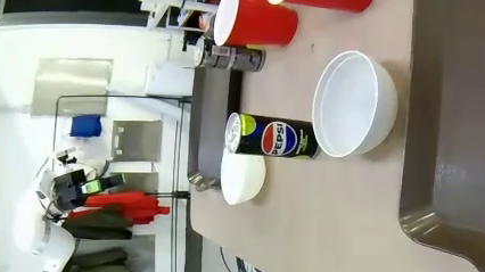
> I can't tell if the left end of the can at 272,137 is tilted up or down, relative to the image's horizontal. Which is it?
up
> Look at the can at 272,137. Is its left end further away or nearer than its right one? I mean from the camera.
nearer
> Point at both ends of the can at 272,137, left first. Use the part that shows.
225,131 and 319,145
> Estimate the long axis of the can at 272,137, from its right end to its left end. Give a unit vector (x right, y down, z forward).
x=-0.93, y=-0.13, z=-0.34
